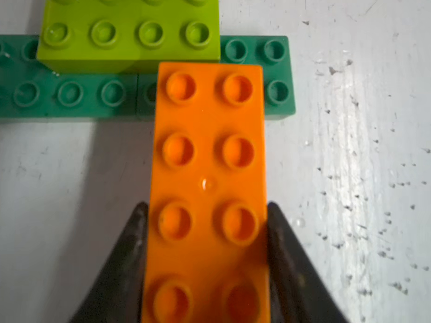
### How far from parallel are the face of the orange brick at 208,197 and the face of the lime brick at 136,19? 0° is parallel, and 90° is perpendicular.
2 degrees

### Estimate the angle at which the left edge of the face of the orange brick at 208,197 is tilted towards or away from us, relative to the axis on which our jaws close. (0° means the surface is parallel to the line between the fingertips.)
towards by 3 degrees

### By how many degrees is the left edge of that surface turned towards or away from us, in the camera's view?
towards by 3 degrees

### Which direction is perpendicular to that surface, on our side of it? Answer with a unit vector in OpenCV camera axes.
(0.07, 0.00, -1.00)

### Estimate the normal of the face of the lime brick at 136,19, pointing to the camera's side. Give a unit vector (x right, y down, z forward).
(0.09, 0.04, -1.00)

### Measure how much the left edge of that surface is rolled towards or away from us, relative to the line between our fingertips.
towards by 4 degrees

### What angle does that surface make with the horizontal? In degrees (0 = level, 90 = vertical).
1 degree

